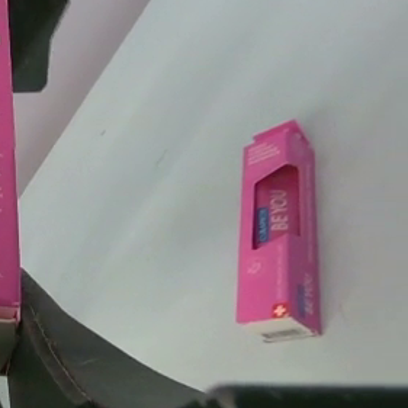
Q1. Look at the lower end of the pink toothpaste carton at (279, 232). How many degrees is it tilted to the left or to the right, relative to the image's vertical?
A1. to the left by 3 degrees

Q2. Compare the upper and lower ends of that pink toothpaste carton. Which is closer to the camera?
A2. the lower end

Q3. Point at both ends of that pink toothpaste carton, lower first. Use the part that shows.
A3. (273, 342) and (284, 121)

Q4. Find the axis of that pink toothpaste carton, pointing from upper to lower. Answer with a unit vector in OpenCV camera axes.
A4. x=-0.09, y=0.79, z=-0.60

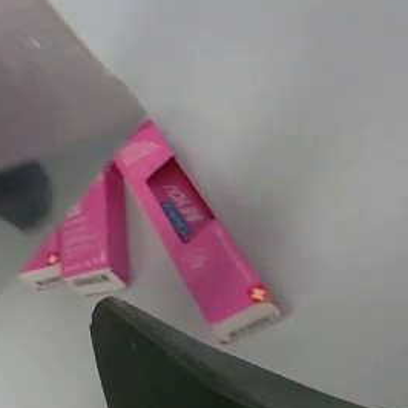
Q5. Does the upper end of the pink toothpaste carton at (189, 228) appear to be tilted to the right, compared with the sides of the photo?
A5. no

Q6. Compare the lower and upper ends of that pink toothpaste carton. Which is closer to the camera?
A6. the lower end

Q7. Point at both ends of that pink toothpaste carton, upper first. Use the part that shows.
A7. (129, 132) and (252, 332)

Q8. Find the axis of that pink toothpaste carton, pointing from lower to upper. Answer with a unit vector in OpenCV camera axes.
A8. x=-0.42, y=-0.68, z=0.61

